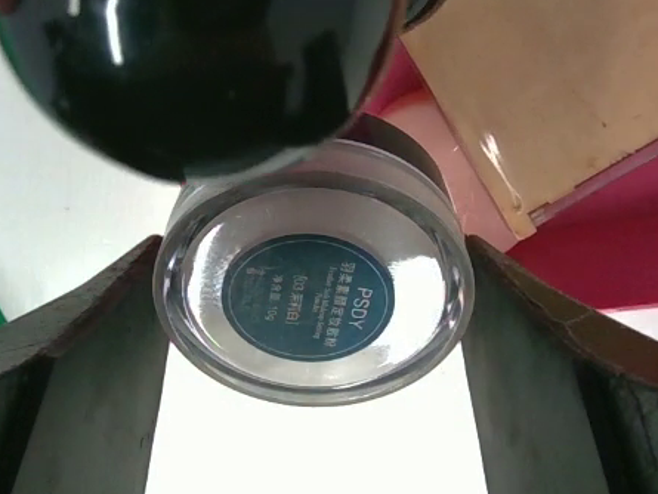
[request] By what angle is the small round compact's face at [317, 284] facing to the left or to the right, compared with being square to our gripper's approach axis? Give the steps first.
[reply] Normal (right, down, forward): [-0.02, 0.55, -0.83]
Fingers: [-0.01, -0.84, 0.54]
Result: 2° left
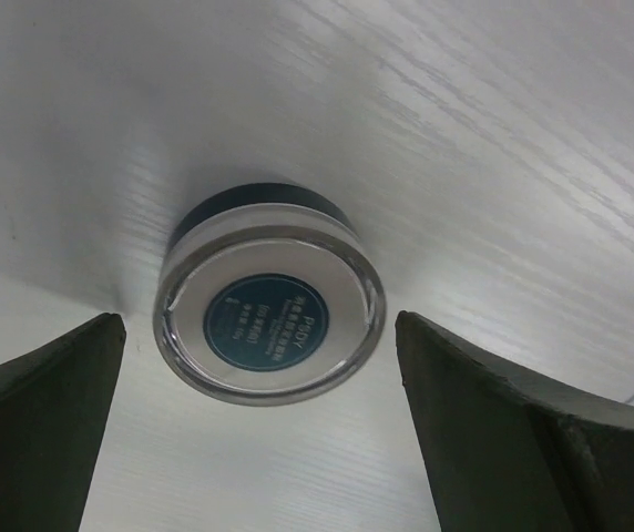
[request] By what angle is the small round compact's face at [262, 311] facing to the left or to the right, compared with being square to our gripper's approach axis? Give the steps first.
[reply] Normal (right, down, forward): [0.15, 0.51, -0.84]
Fingers: [-0.07, -0.77, 0.63]
Result: 4° right
